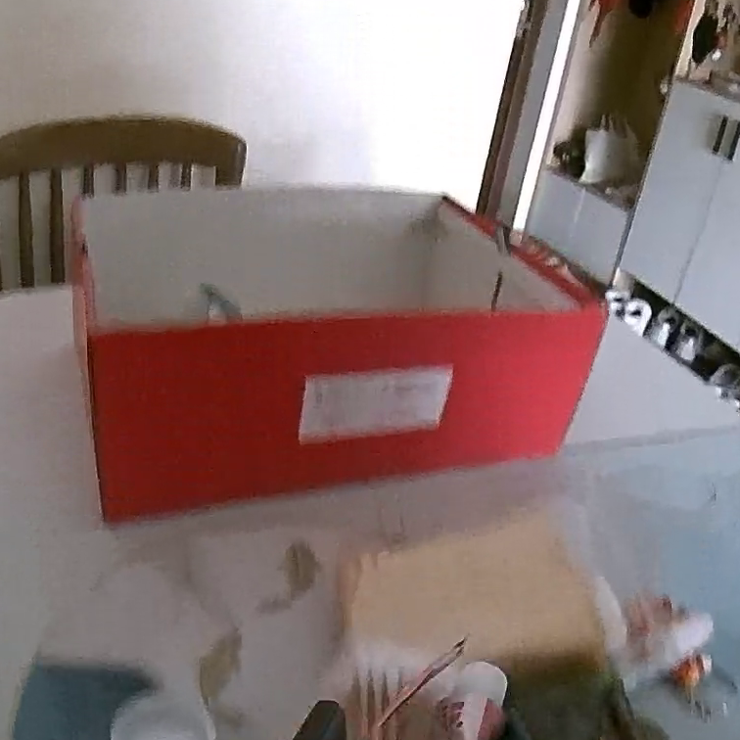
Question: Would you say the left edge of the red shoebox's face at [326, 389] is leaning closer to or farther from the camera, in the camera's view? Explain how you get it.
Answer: Normal (right, down, forward): x=0.37, y=0.54, z=-0.75
Result: Closer to the camera

